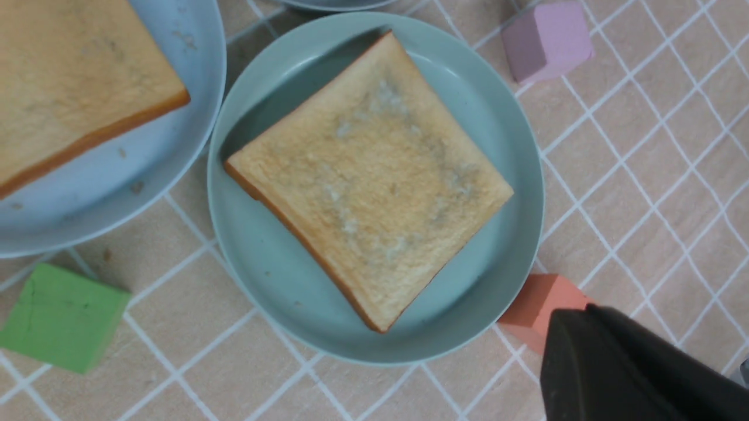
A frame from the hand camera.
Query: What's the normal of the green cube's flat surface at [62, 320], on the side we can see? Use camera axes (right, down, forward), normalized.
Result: x=0.31, y=-0.14, z=-0.94
